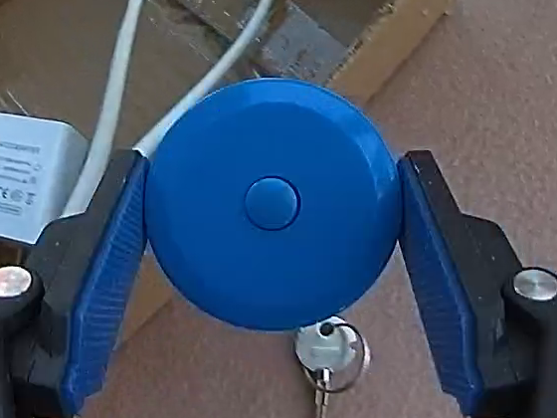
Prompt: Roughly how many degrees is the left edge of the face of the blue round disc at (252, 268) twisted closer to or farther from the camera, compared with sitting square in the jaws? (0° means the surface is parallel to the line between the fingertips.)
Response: Farther from the camera by 2°.

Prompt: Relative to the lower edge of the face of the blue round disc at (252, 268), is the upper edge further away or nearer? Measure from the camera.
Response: Nearer.

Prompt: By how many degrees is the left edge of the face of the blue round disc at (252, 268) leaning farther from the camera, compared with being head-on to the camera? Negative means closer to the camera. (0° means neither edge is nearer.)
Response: 4

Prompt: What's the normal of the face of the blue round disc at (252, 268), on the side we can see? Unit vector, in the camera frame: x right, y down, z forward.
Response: (-0.02, 0.10, -0.99)

